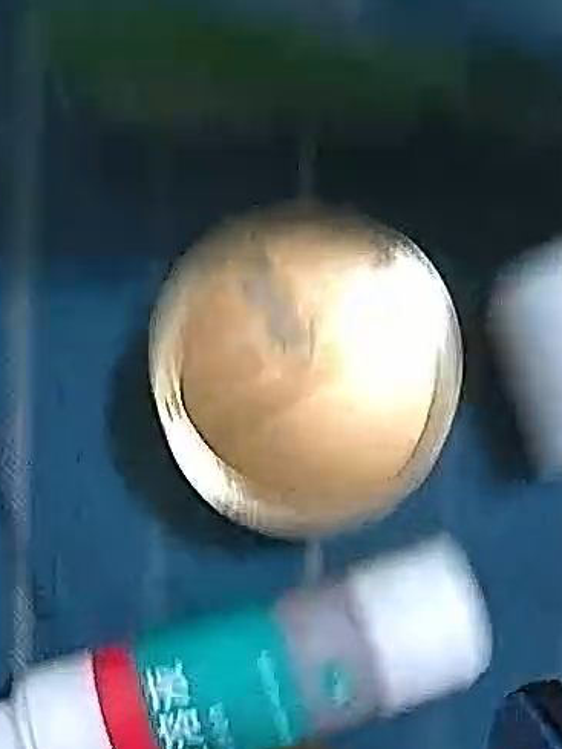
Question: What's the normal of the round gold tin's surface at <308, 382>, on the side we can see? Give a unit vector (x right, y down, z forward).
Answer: x=0.11, y=-0.16, z=-0.98

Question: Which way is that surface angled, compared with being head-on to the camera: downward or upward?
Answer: up

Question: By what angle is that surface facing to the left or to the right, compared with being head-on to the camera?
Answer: 8° right

